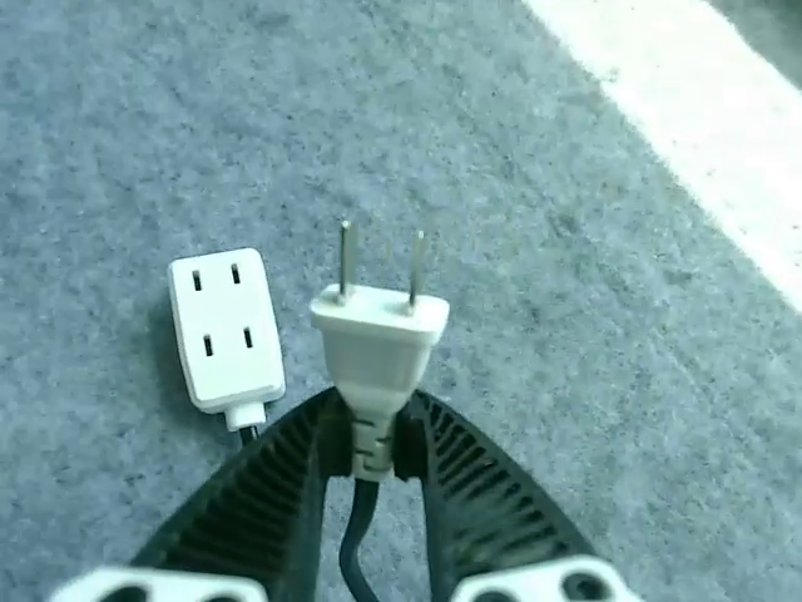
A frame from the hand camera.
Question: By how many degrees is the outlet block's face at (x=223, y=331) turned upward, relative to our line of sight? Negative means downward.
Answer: 15

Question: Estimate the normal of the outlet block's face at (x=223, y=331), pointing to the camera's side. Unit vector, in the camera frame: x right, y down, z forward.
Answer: (0.17, -0.31, -0.94)

